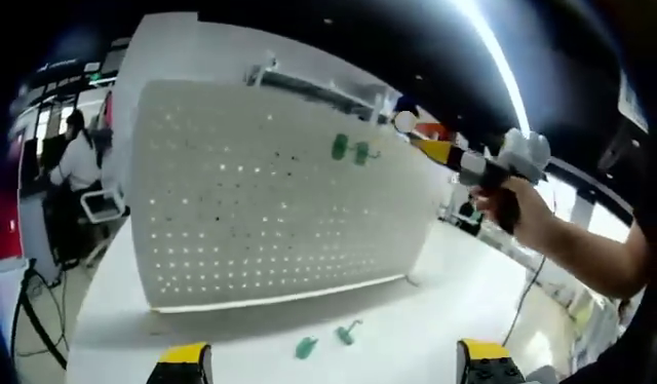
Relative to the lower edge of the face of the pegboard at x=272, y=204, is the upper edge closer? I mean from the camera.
yes
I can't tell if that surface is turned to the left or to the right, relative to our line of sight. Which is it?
to the right
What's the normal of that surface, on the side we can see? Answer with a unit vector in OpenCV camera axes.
(0.51, 0.28, -0.81)
